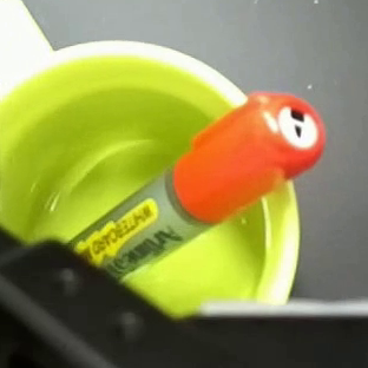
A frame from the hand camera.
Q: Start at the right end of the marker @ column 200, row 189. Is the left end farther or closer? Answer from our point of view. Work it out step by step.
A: Ends: left column 88, row 273; right column 311, row 106
Axis, right to left (right, down, forward): [-0.55, 0.42, 0.72]
Result: Farther
